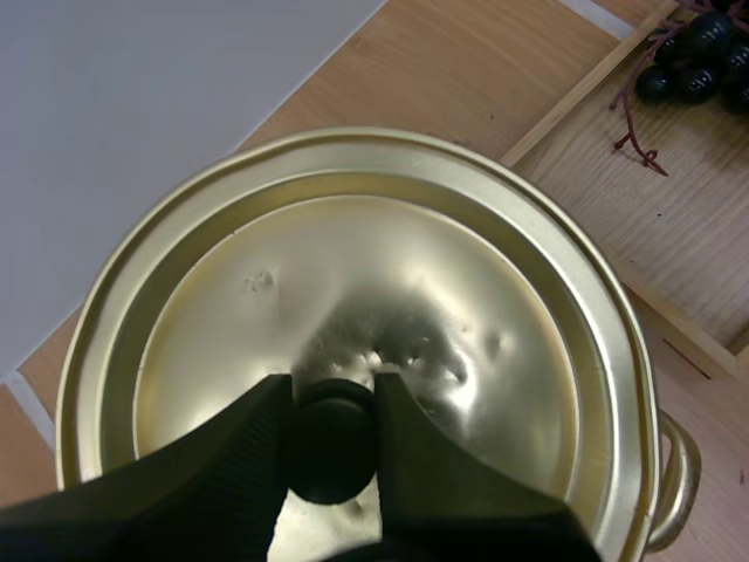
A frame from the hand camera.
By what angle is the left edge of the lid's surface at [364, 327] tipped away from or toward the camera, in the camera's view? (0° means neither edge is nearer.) 7 deg away
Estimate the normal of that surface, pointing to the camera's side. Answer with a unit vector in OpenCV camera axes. [-0.10, -0.05, -0.99]
